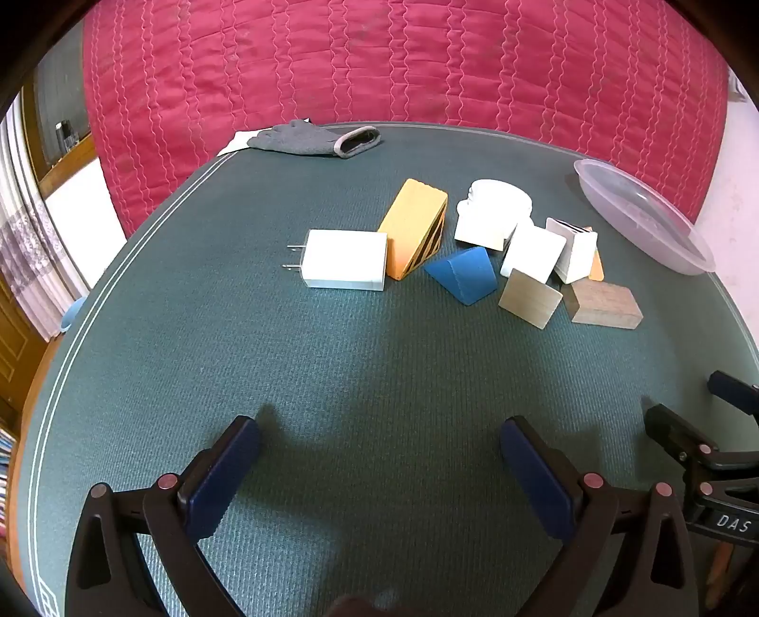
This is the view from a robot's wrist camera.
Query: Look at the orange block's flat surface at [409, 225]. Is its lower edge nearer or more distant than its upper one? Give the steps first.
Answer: Normal (right, down, forward): x=-0.44, y=-0.14, z=-0.89
Result: nearer
